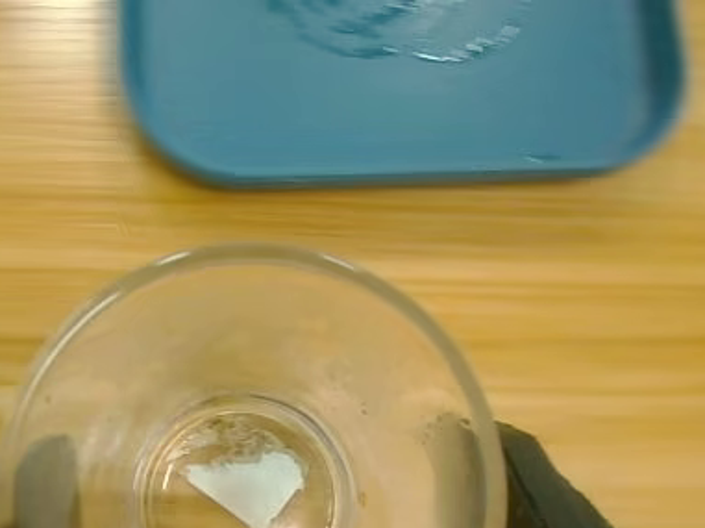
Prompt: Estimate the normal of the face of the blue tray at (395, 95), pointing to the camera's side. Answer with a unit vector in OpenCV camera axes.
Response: [0.23, -0.40, -0.89]

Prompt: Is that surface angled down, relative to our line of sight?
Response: No

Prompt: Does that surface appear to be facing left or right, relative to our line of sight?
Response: Right

